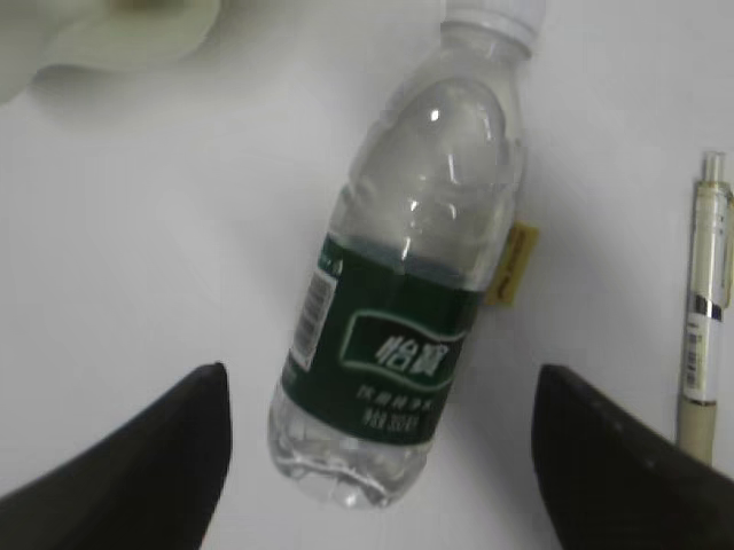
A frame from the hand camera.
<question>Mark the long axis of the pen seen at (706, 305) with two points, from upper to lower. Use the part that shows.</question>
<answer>(721, 152) and (691, 460)</answer>
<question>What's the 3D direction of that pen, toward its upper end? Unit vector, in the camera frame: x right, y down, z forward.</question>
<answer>x=0.02, y=-0.99, z=-0.15</answer>
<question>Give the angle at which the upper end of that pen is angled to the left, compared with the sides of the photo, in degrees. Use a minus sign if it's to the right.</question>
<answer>-5</answer>
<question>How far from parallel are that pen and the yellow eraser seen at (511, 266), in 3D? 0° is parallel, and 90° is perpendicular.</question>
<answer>17°</answer>
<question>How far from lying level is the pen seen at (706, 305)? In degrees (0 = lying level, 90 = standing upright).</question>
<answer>0°</answer>
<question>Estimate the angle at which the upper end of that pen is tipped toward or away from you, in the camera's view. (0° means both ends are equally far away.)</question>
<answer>10° toward</answer>
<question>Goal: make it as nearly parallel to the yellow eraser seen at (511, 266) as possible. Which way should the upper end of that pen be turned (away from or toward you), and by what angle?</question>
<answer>turn it 8° away from me</answer>
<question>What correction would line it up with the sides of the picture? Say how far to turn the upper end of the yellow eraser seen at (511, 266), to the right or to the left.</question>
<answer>turn it 21° left</answer>
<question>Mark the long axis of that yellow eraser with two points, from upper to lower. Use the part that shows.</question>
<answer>(527, 225) and (495, 307)</answer>
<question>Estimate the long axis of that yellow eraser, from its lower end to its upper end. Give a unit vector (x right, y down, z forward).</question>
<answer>x=0.32, y=-0.93, z=-0.18</answer>
